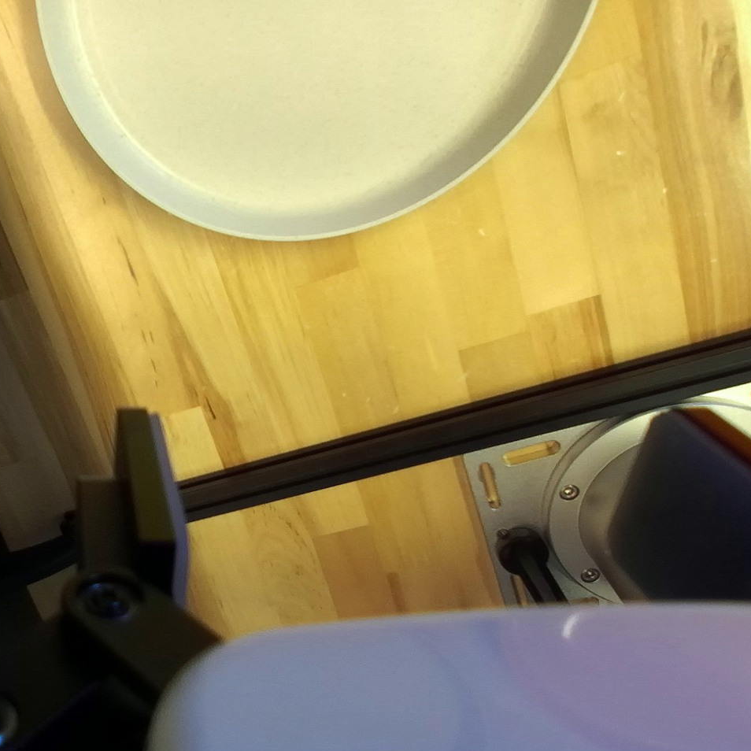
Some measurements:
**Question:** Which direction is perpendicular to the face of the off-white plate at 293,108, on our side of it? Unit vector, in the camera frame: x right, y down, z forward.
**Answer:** [0.15, 0.34, -0.93]

